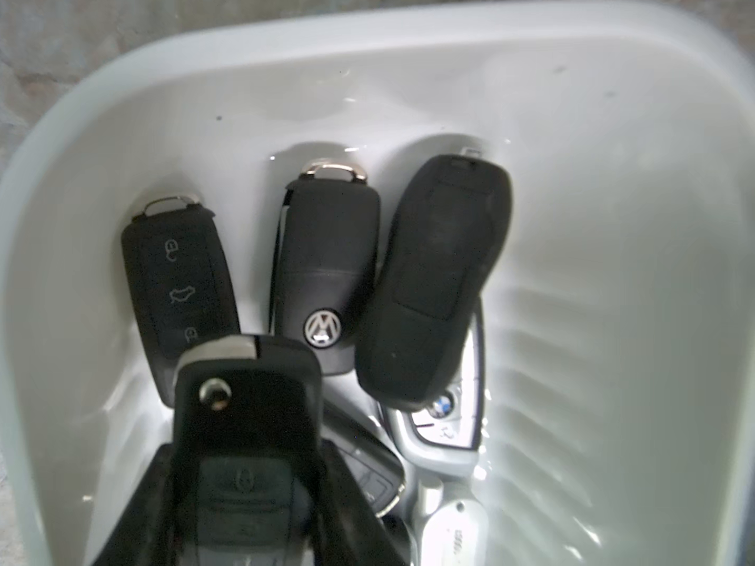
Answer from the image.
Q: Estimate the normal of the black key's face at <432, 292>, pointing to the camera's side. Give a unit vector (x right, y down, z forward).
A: x=0.17, y=0.06, z=-0.98
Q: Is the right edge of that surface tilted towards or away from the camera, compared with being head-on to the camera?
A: away
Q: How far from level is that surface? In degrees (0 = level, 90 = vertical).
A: 18°
